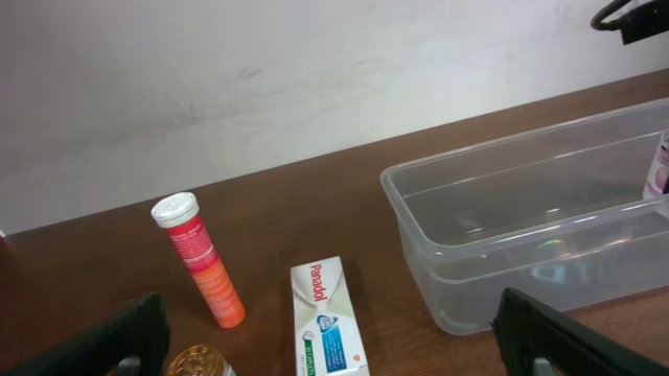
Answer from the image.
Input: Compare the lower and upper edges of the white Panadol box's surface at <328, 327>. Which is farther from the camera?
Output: upper
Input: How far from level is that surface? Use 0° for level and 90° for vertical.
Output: 2 degrees
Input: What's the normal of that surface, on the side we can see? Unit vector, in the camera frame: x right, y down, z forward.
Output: x=-0.17, y=-0.85, z=-0.49
